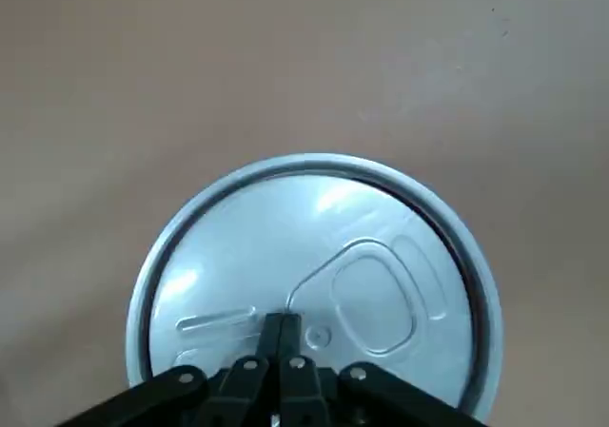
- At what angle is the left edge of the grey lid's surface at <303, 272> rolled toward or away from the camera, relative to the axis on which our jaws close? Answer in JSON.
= {"direction": "toward", "degrees": 3}
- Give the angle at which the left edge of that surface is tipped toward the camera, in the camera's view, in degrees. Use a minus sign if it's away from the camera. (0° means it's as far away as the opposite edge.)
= 2
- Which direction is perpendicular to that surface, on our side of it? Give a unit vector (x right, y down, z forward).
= [0.04, -0.02, -1.00]
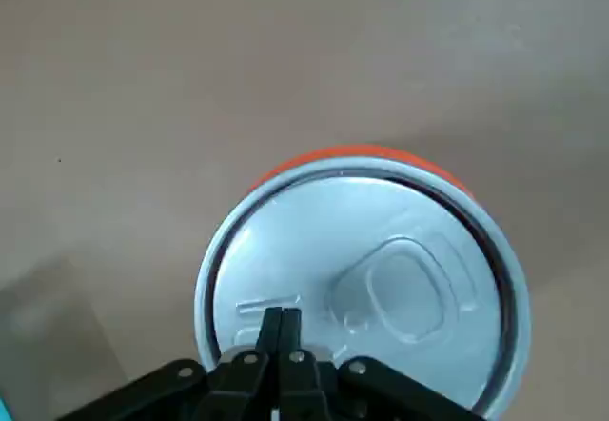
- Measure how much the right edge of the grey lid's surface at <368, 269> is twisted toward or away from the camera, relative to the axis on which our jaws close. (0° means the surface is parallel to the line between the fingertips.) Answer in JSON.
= {"direction": "toward", "degrees": 4}
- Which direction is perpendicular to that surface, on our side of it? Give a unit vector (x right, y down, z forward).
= [-0.07, 0.09, -0.99]
